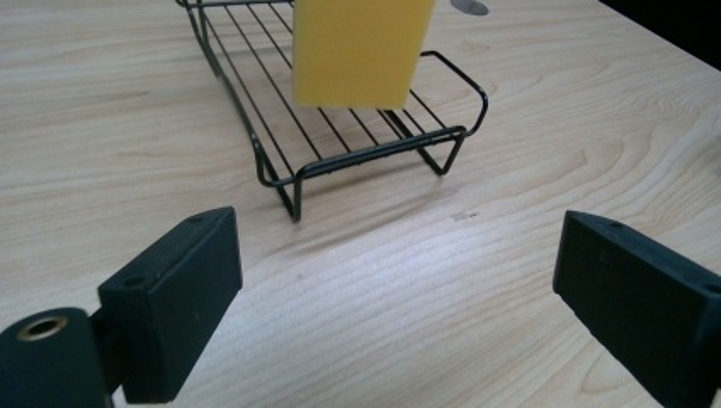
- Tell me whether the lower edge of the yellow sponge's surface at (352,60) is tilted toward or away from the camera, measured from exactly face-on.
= Away.
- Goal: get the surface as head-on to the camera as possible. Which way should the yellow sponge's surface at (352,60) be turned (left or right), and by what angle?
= Turn it left by 6 degrees.
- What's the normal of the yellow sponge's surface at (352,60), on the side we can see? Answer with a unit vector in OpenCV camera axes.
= (0.11, 0.76, -0.64)
